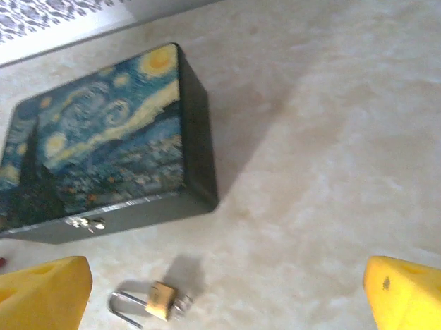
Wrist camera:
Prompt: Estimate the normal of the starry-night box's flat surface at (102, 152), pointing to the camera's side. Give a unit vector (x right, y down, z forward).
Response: [-0.34, -0.36, -0.87]

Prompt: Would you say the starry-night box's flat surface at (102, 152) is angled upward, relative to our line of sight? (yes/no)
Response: yes

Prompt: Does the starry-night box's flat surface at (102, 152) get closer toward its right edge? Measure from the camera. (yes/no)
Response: yes

